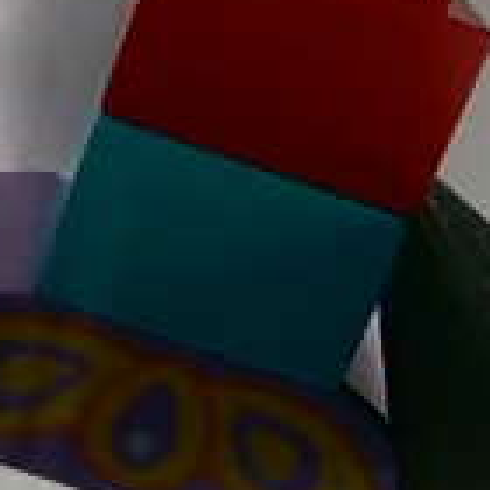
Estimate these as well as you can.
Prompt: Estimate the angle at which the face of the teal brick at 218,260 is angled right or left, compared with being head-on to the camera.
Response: right by 2°

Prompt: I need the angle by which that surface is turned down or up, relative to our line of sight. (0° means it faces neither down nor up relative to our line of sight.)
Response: down by 25°

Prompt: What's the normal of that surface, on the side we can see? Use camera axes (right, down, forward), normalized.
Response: (0.05, 0.41, -0.91)

